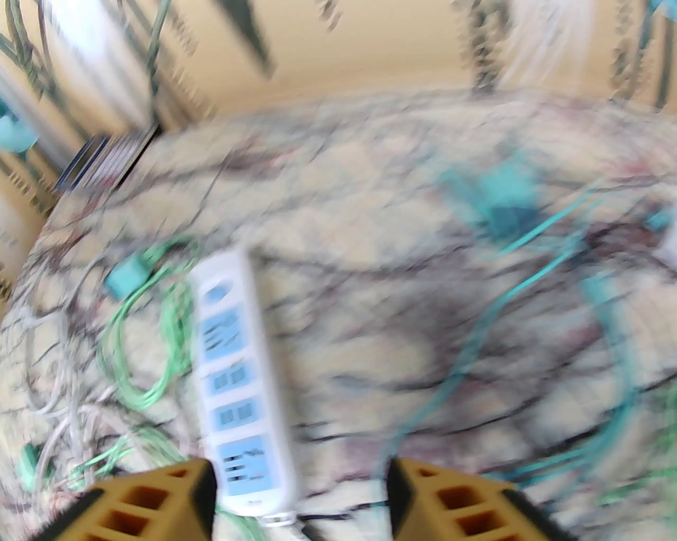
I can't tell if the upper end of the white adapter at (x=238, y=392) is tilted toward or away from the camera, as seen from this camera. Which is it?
Away.

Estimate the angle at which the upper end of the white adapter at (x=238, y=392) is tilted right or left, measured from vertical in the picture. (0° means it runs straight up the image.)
Left by 10 deg.

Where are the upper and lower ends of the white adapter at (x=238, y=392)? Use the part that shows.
(x=219, y=249) and (x=266, y=528)

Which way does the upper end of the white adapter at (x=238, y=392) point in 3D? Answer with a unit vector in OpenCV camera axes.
x=-0.28, y=-0.78, z=0.56

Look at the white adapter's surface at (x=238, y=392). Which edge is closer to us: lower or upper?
Lower.

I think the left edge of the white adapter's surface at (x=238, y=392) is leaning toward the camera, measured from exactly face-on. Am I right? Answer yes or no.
No.

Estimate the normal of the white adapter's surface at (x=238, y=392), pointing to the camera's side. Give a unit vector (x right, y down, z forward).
x=-0.26, y=-0.50, z=-0.82

